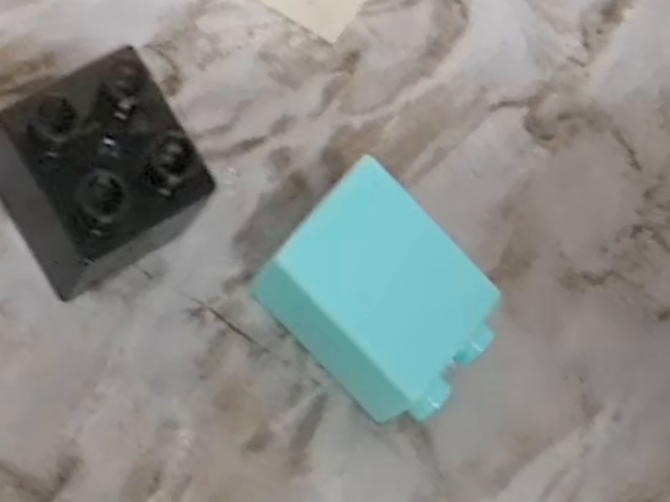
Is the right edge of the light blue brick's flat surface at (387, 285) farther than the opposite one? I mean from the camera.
Yes.
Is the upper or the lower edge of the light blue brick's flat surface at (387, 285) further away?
Upper.
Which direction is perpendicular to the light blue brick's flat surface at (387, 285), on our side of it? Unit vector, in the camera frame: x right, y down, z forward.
(0.42, -0.37, -0.83)
